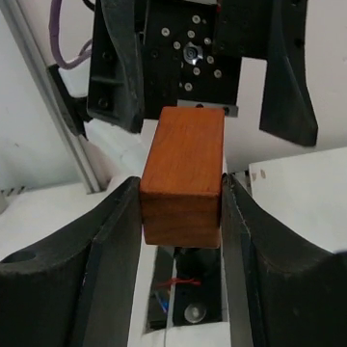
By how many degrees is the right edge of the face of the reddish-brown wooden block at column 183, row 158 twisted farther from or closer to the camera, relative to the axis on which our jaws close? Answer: 2 degrees closer to the camera.
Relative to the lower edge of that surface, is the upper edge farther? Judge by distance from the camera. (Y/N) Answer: Y
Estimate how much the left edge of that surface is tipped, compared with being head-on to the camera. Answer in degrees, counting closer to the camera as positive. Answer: -7
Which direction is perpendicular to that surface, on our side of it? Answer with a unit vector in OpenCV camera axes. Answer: x=-0.09, y=-0.78, z=-0.62
